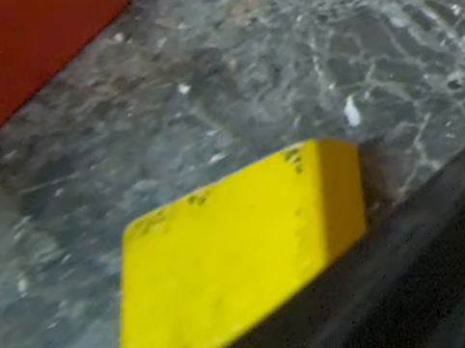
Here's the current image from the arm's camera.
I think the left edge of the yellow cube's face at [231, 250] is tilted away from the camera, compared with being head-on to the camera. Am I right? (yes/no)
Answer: yes
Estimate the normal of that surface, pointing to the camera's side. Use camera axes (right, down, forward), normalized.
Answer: x=-0.57, y=-0.17, z=-0.81
